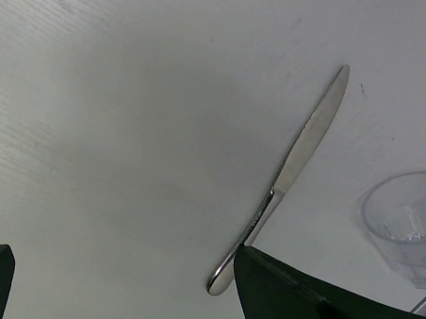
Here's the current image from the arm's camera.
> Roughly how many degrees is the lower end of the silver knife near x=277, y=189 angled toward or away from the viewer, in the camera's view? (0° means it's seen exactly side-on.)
away by 7 degrees
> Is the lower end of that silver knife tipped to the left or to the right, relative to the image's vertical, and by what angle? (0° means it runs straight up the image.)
left by 33 degrees
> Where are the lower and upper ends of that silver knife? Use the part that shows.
x=209, y=293 and x=354, y=68
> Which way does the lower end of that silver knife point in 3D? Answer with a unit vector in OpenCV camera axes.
[-0.48, 0.87, 0.12]
